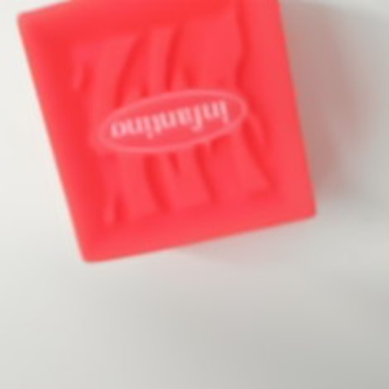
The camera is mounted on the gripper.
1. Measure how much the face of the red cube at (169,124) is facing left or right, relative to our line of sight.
Left by 6 deg
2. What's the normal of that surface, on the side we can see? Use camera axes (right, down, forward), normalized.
[-0.08, 0.07, -0.99]
